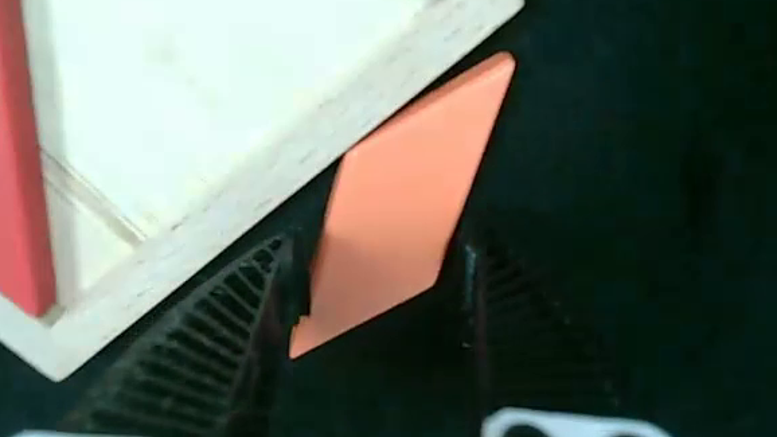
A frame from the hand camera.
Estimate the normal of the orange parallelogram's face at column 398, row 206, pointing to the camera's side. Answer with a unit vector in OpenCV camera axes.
(0.11, 0.47, -0.87)
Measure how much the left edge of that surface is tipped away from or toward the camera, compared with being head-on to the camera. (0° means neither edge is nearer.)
toward the camera by 8°
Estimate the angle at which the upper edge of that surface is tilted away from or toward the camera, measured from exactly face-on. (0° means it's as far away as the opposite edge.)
toward the camera by 27°
